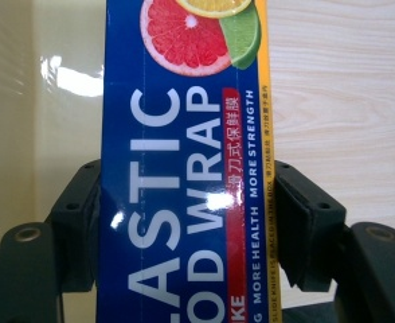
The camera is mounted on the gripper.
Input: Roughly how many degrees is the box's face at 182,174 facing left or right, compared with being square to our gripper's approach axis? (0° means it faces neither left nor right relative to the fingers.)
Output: Right by 3 degrees.
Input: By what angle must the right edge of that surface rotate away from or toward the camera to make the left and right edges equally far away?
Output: Turn it toward the camera by 8 degrees.
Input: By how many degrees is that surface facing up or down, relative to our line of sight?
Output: Up by 6 degrees.
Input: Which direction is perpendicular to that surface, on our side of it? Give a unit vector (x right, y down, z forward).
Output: [0.18, -0.15, -0.97]
